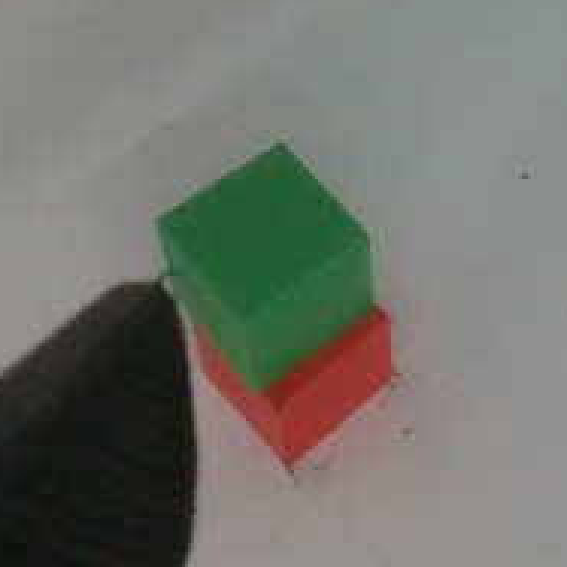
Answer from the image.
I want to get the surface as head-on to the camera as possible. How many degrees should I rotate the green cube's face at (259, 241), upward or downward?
Turn it down by 28°.
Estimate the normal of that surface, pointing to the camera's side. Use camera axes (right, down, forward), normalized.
(-0.08, -0.44, -0.89)
